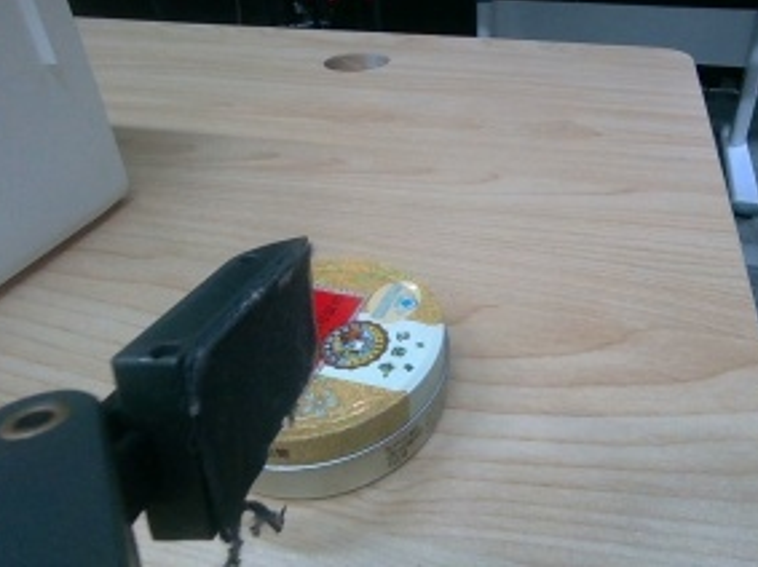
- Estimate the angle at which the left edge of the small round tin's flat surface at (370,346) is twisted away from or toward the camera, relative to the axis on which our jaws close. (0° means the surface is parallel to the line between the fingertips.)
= 1° away from the camera
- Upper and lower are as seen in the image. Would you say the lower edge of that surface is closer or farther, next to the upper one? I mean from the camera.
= Closer
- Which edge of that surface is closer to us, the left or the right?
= The right edge
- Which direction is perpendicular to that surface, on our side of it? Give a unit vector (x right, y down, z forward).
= x=-0.12, y=-0.79, z=-0.61
